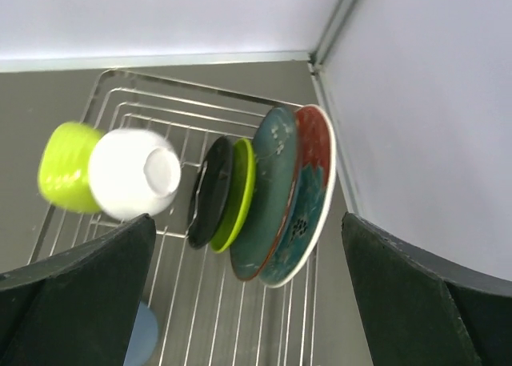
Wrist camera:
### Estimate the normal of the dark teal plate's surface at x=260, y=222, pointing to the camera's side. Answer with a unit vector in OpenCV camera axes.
x=-0.88, y=-0.25, z=-0.39

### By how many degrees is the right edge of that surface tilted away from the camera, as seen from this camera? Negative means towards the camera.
-64

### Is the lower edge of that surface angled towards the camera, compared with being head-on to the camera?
Yes

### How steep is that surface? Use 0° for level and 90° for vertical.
72 degrees

